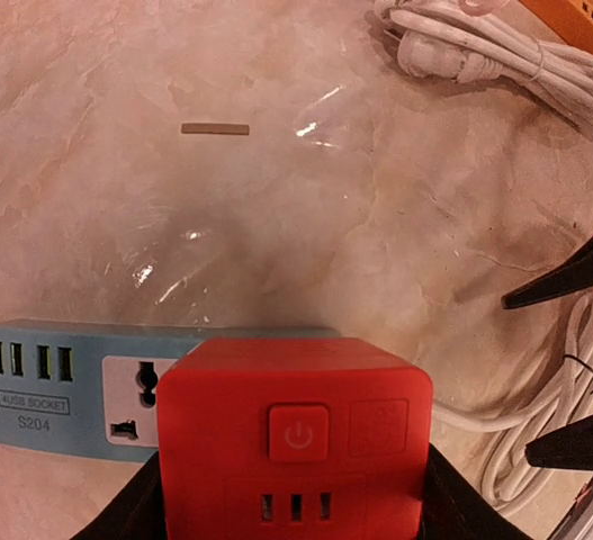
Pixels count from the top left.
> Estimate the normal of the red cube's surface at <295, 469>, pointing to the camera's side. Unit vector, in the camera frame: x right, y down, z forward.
[0.07, -0.09, -0.99]
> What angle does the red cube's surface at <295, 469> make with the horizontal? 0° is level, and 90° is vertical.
7°
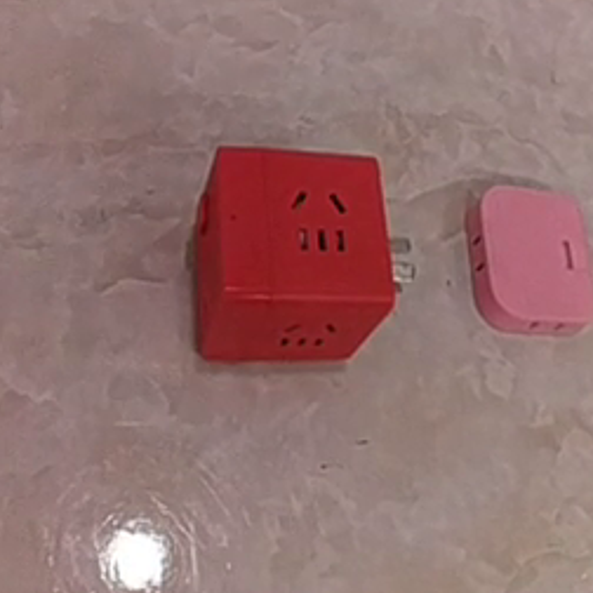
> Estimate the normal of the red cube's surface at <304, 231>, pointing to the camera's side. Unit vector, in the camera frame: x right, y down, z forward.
[0.23, -0.39, -0.89]
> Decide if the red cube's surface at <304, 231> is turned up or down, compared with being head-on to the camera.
up
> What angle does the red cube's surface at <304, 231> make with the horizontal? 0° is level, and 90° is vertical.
0°
